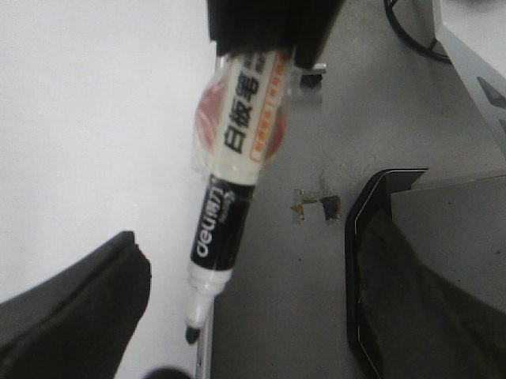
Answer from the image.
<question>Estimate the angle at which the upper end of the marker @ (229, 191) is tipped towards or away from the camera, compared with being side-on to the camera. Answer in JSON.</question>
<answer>{"direction": "towards", "degrees": 14}</answer>
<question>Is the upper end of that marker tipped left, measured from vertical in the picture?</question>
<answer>No.</answer>
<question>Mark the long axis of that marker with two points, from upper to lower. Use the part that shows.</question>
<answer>(266, 47) and (190, 343)</answer>
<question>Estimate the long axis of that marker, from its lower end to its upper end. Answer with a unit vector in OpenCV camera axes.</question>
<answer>(0.25, -0.95, -0.19)</answer>
